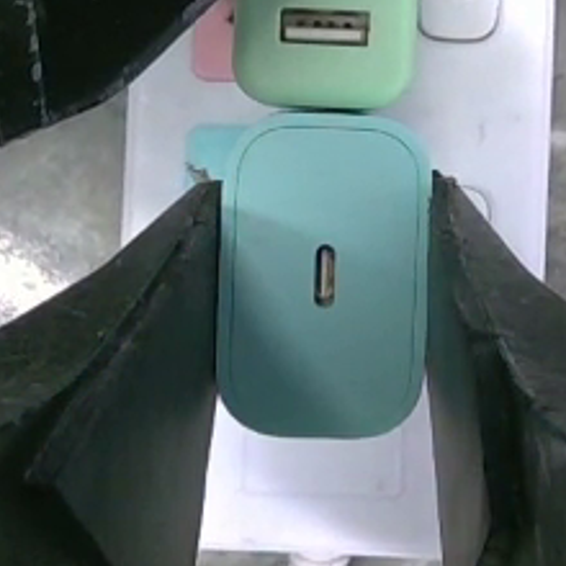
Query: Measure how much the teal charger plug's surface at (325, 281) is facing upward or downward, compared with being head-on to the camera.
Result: Down by 8 degrees
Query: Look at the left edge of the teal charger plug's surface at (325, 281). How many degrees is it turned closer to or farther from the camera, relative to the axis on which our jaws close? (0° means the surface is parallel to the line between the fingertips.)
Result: Closer by 5 degrees
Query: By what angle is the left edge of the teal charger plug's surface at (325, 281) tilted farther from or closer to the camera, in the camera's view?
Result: Closer by 3 degrees
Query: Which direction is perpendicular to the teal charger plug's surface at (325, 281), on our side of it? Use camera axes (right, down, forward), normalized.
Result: (0.00, 0.14, -0.99)
